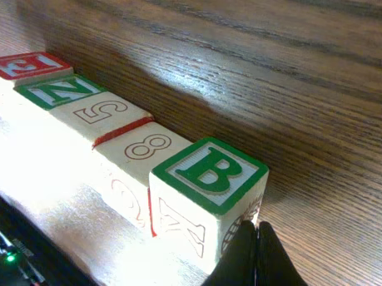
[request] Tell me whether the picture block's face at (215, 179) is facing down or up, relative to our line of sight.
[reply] Up.
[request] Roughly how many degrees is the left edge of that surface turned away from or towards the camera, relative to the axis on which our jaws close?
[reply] 8° towards.
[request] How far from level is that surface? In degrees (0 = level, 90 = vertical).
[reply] 88°.
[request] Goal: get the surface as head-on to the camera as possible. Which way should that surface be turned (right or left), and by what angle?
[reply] Turn it 4° left.
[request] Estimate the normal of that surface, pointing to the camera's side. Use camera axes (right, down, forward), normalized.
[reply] x=0.01, y=-0.79, z=-0.61
